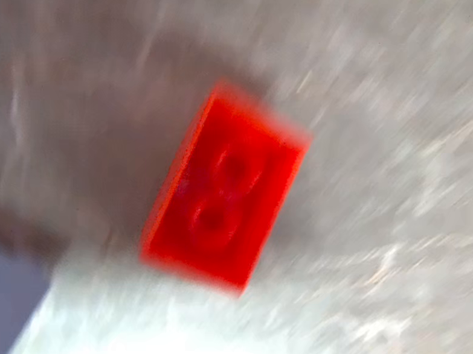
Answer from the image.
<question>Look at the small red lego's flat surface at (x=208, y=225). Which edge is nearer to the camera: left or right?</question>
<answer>Left.</answer>
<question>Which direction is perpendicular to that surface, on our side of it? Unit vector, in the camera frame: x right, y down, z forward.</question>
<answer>x=0.23, y=0.08, z=-0.97</answer>
